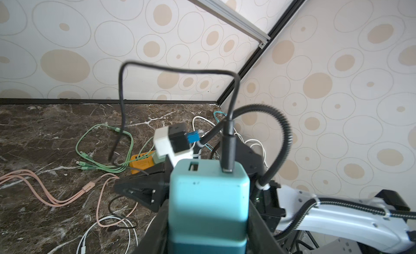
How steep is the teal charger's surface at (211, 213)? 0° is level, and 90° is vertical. 55 degrees
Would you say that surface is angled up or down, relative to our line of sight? Down
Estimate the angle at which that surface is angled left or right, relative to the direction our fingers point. 0 degrees
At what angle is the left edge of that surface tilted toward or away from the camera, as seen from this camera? Toward by 3 degrees
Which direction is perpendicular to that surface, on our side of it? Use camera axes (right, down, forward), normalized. x=0.03, y=0.09, z=-1.00
